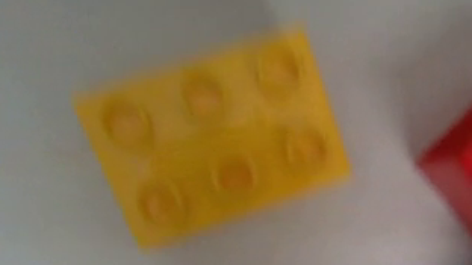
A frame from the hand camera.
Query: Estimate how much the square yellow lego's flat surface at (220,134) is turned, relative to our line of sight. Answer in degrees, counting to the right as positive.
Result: 0
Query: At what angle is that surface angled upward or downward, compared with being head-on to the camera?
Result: Upward by 4°
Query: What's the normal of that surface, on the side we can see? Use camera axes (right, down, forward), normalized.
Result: [0.03, -0.06, -1.00]
